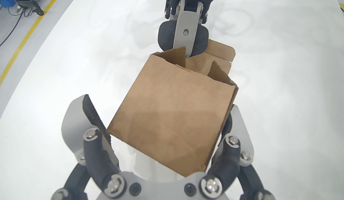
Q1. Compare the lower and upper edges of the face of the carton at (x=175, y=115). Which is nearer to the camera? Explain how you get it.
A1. Normal (right, down, forward): (-0.01, -0.31, -0.95)
Result: The lower edge

